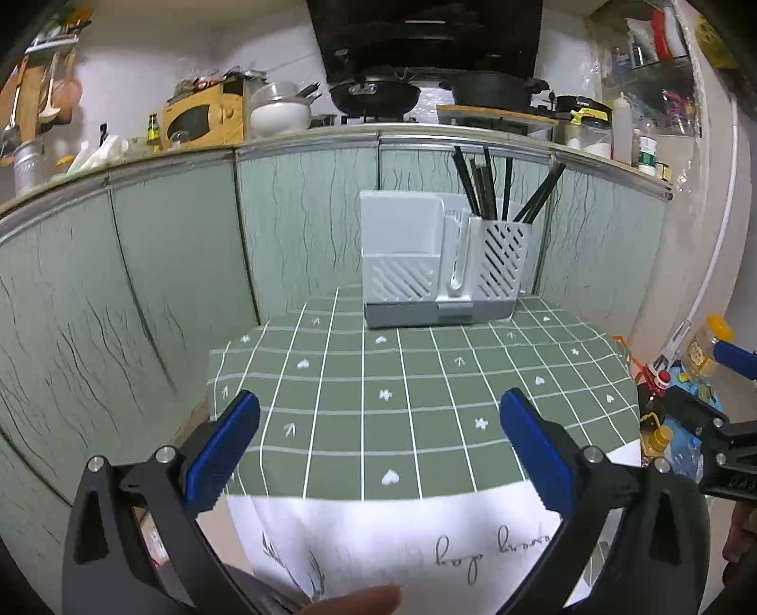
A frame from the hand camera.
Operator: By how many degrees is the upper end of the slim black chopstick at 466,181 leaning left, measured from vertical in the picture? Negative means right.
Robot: 18
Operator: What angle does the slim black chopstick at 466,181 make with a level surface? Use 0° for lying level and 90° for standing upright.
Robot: 66 degrees.
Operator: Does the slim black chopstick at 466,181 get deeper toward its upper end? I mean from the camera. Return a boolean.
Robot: False
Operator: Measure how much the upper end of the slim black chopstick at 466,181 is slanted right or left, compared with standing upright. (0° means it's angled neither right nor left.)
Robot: Left by 22 degrees.
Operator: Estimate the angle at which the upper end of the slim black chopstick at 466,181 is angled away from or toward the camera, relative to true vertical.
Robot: Toward the camera by 12 degrees.
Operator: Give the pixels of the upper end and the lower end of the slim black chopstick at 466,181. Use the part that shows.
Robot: 454,146 and 477,216
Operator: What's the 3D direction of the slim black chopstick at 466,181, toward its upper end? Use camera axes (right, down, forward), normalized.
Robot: [-0.40, -0.75, -0.53]
